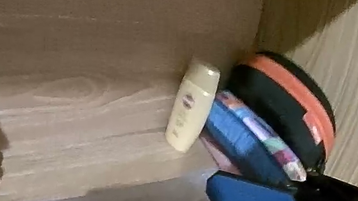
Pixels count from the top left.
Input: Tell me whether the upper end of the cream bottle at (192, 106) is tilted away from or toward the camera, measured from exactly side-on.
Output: Toward the camera
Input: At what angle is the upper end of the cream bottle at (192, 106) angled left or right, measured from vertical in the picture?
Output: 20° right
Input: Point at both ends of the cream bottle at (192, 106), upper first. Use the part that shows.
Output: (206, 63) and (174, 149)
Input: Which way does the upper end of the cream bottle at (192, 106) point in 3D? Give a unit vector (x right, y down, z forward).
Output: [0.34, -0.85, -0.39]
